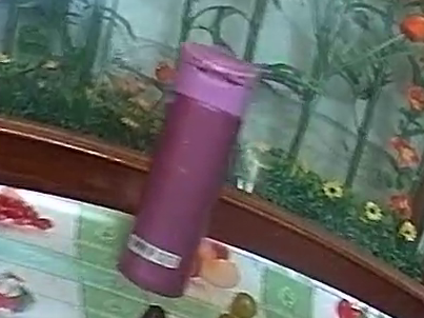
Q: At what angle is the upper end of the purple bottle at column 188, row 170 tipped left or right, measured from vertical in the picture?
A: 18° right
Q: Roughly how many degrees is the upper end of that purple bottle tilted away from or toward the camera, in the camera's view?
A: 8° toward
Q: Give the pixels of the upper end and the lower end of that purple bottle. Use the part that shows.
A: column 224, row 52 and column 146, row 289
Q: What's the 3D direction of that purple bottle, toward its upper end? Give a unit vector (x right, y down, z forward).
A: [0.36, -0.93, -0.11]
